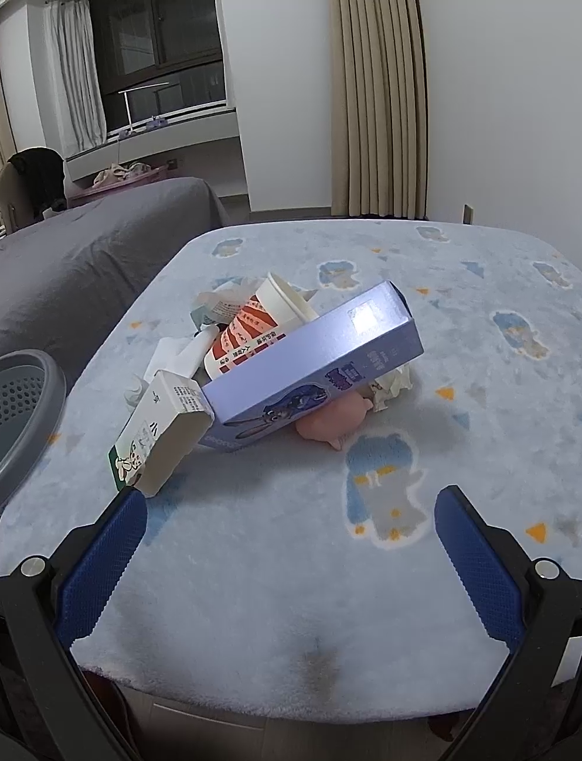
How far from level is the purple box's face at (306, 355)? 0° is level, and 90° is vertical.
34 deg
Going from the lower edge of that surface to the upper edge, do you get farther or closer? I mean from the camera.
farther
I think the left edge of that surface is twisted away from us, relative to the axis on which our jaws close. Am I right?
yes
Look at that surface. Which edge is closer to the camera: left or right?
right
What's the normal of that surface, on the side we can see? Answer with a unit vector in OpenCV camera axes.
x=-0.45, y=-0.31, z=-0.84
